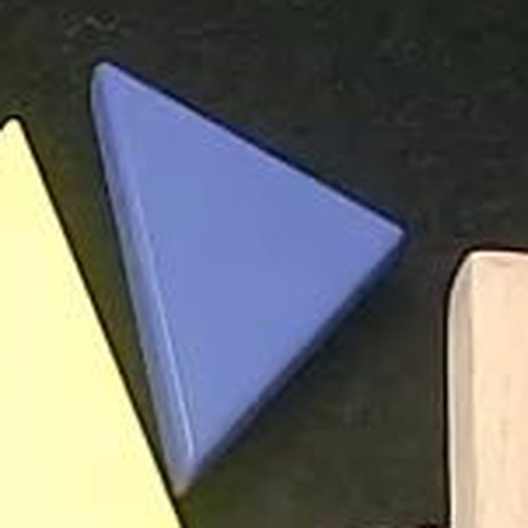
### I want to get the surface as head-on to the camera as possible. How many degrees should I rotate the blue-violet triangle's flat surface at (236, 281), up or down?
turn it 34 deg down

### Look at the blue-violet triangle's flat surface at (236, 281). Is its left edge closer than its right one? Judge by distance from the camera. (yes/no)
yes

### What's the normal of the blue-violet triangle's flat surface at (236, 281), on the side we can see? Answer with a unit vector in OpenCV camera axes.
(0.23, -0.55, -0.80)

